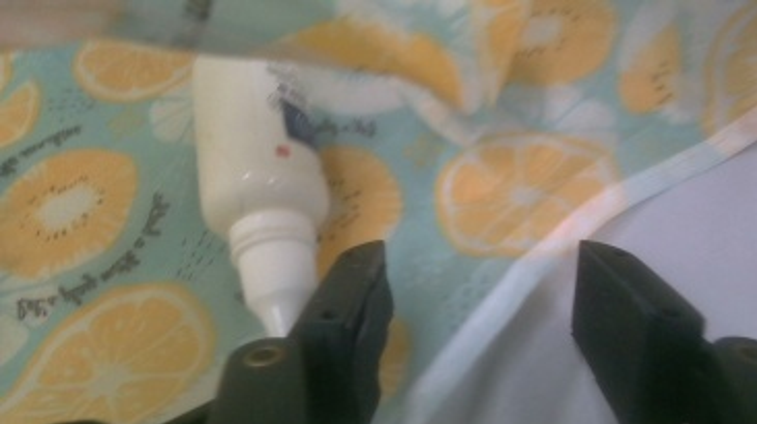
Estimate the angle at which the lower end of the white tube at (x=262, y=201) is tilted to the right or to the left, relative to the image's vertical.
To the right by 13°.
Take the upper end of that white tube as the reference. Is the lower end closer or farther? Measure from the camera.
Closer.
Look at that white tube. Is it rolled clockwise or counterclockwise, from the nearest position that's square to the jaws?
Counterclockwise.
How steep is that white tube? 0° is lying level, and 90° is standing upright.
10°.
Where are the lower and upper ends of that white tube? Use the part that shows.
(x=294, y=332) and (x=229, y=56)
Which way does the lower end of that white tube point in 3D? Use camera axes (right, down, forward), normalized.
x=0.27, y=0.90, z=-0.33
